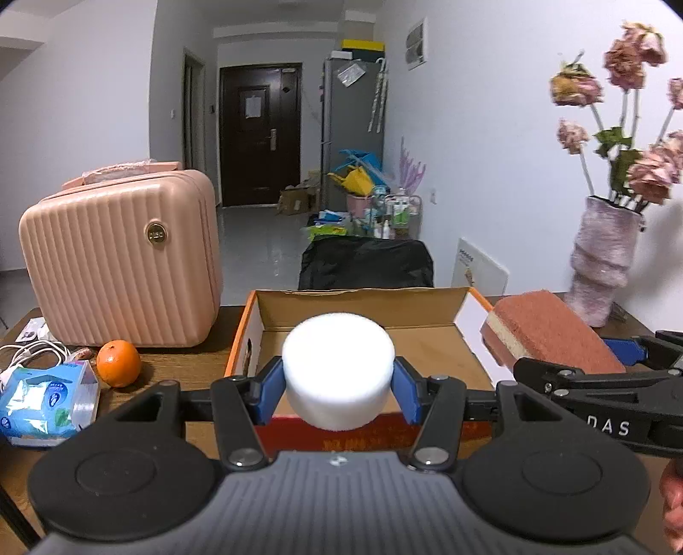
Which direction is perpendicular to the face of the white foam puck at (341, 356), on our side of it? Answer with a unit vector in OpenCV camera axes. [0.01, -0.82, -0.57]
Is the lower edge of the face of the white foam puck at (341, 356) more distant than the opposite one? No
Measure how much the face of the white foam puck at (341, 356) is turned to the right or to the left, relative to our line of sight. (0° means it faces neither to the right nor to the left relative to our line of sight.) 0 degrees
